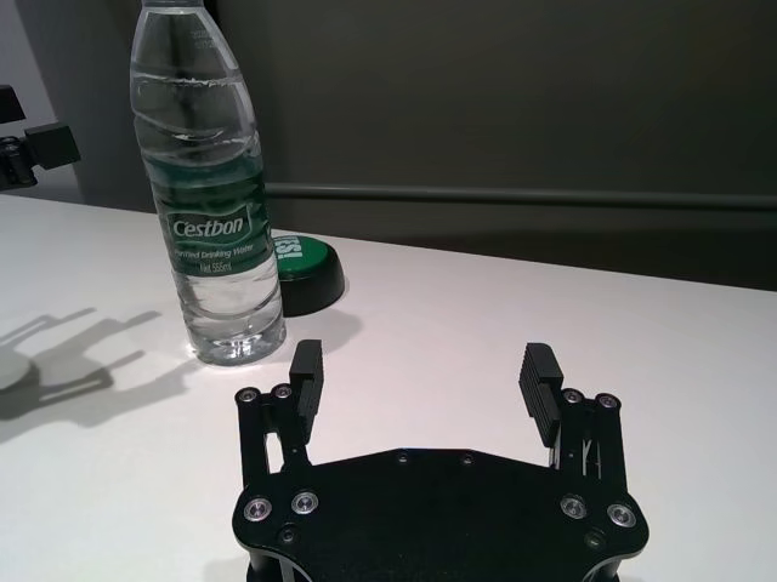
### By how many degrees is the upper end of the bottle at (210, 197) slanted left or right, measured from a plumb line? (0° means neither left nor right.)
0°

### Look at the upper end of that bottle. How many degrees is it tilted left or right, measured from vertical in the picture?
left by 11°

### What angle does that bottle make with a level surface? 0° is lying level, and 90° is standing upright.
89°

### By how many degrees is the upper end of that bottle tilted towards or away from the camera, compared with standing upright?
away from the camera by 1°

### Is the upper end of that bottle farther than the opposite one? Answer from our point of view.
nope

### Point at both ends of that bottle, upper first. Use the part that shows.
(171, 0) and (244, 362)

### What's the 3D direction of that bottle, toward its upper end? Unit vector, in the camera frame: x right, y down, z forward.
[-0.01, -0.87, -0.49]

